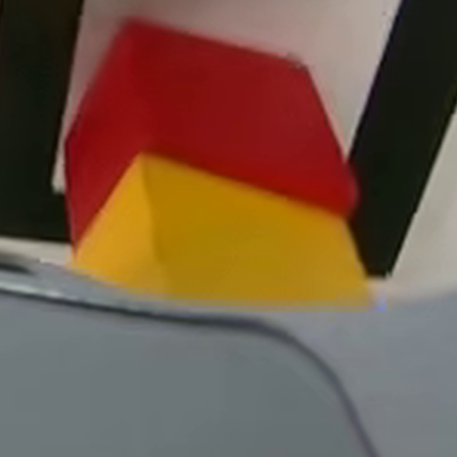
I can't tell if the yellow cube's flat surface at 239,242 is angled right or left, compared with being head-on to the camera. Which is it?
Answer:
Right
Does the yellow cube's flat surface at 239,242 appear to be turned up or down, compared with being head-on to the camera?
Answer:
Up
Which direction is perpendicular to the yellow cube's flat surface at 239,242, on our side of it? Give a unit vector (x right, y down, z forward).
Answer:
[0.43, -0.57, -0.70]
